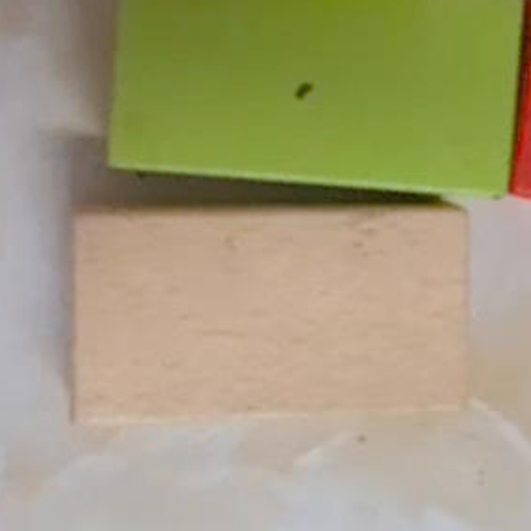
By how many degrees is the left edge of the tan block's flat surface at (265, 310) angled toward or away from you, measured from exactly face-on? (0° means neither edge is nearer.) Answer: Toward by 8 degrees
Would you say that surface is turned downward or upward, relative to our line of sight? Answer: Down
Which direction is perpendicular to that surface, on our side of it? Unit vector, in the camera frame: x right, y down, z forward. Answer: (0.14, 0.13, -0.98)
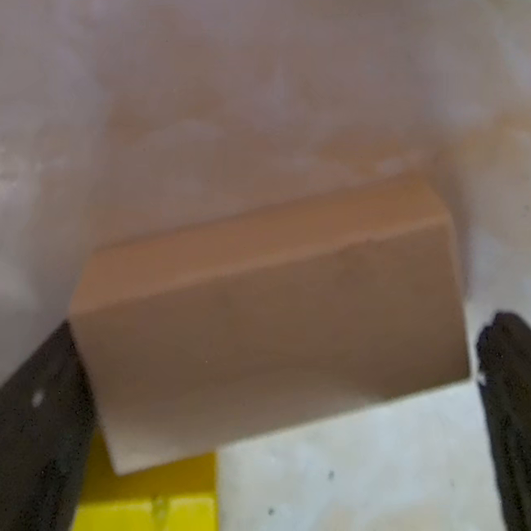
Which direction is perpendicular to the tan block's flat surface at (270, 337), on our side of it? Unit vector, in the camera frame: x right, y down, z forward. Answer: (0.06, 0.53, -0.85)
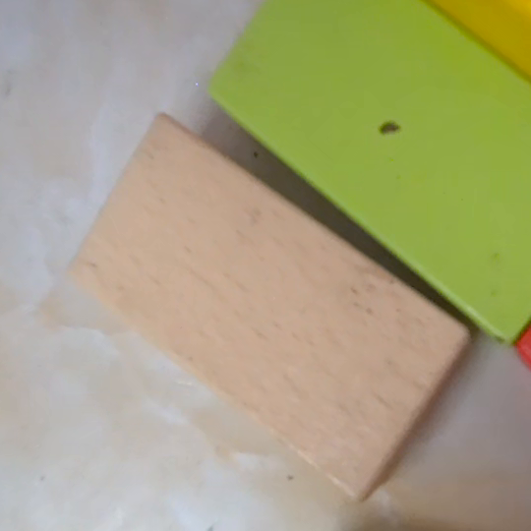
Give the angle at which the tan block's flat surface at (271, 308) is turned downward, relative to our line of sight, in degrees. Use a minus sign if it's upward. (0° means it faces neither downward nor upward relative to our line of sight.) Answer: -8
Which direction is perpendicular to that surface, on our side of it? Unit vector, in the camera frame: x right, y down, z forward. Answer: (-0.32, -0.18, -0.93)
